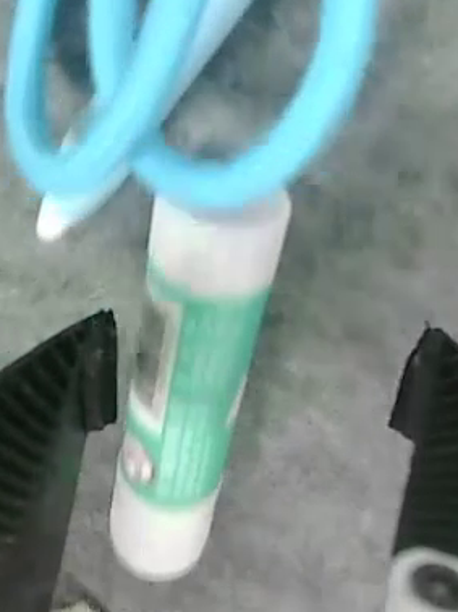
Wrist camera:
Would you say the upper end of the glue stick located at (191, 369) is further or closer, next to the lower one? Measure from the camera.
Closer
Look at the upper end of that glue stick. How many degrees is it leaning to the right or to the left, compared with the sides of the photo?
12 degrees right
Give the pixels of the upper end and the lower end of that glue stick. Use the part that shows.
(230, 181) and (148, 580)
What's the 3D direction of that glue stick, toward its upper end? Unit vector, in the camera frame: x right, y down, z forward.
(0.18, -0.80, -0.57)
